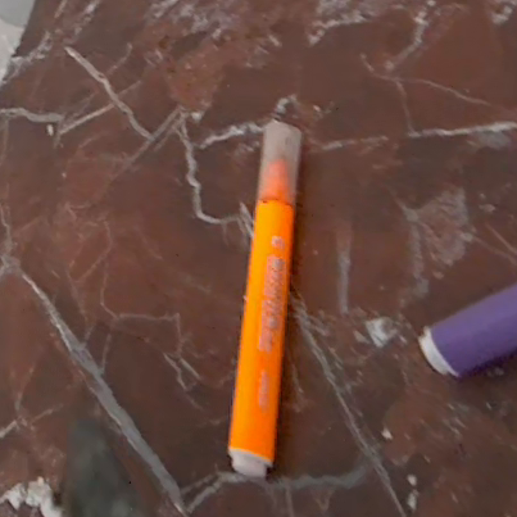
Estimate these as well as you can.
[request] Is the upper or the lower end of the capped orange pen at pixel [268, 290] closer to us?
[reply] Lower
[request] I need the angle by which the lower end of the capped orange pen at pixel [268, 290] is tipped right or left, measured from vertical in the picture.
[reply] Left by 6 deg
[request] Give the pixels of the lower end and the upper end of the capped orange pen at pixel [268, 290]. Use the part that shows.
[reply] [248, 476] and [285, 121]
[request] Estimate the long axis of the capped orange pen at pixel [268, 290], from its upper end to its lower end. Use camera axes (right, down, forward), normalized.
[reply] [-0.15, 0.92, -0.36]
